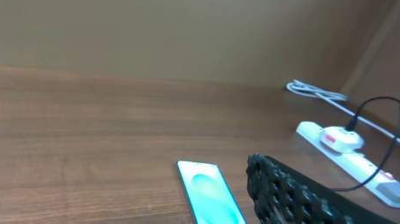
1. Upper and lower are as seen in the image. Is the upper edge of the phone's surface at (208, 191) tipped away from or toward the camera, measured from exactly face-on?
away
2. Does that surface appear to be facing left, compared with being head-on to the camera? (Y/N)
N
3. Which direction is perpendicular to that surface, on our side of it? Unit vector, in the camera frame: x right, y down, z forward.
x=0.32, y=-0.82, z=-0.47
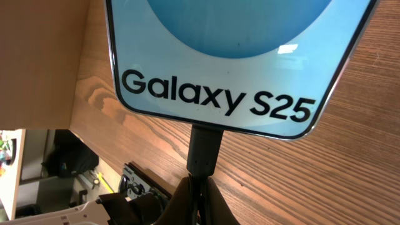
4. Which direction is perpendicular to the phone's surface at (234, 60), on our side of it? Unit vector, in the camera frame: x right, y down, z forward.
x=-0.17, y=0.45, z=-0.88
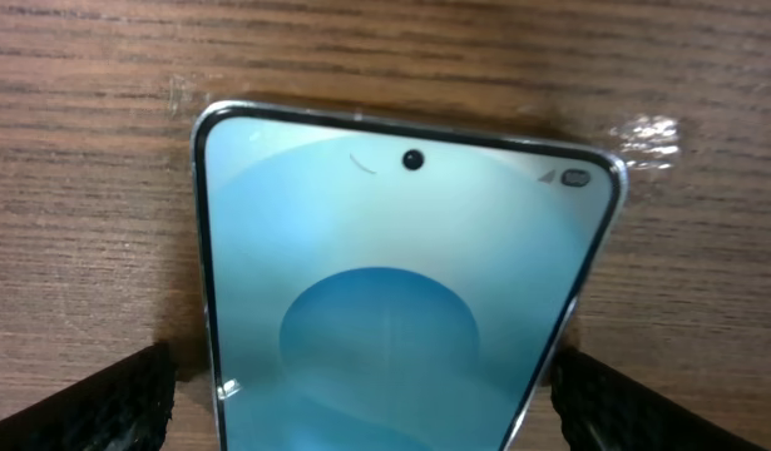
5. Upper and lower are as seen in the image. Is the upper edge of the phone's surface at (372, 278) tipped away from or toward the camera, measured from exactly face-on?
toward
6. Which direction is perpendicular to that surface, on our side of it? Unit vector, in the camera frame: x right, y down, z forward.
x=0.05, y=0.45, z=-0.89
